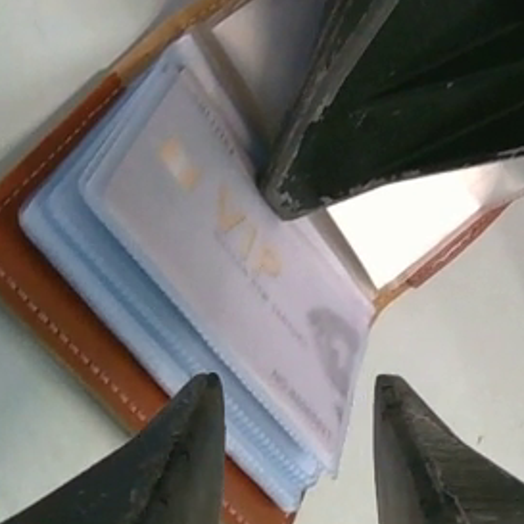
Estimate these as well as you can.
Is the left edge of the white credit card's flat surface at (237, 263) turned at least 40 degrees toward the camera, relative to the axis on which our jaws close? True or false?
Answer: true
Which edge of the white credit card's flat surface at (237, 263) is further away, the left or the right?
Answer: right
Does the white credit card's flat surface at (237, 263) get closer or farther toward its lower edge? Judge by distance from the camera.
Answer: closer
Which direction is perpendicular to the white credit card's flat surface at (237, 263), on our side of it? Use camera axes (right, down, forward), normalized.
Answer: (0.76, -0.25, -0.59)
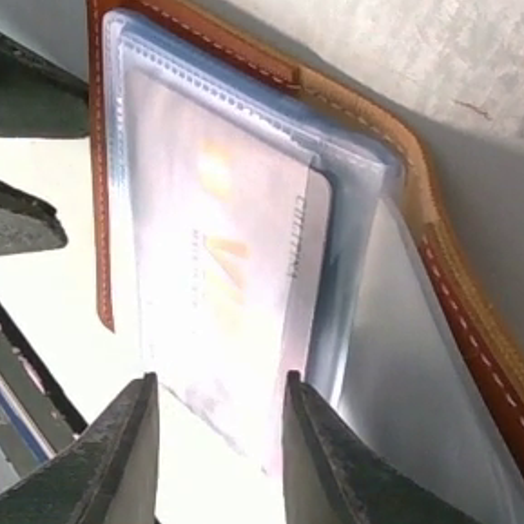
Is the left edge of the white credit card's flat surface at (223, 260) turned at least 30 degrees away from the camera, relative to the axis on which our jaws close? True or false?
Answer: true
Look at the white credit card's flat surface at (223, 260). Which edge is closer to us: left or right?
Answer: right
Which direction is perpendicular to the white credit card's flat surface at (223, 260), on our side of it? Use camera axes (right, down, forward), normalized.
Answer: (-0.72, 0.39, -0.58)
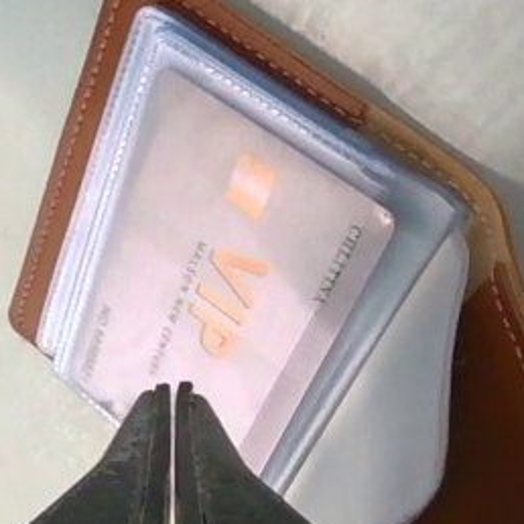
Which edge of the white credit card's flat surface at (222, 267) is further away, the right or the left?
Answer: left
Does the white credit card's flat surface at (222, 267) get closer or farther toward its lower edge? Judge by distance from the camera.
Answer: farther
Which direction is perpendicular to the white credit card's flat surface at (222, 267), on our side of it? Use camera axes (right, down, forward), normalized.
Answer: (-0.52, 0.33, -0.79)
